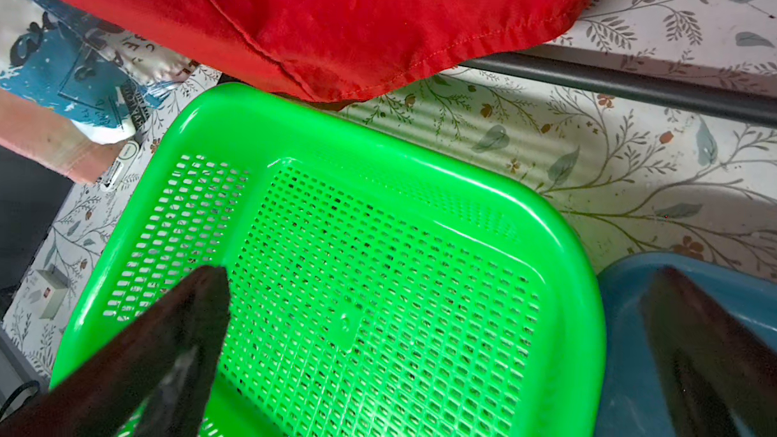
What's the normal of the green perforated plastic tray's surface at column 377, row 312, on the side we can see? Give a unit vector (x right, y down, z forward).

(-0.50, -0.10, -0.86)

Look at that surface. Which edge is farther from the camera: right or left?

left

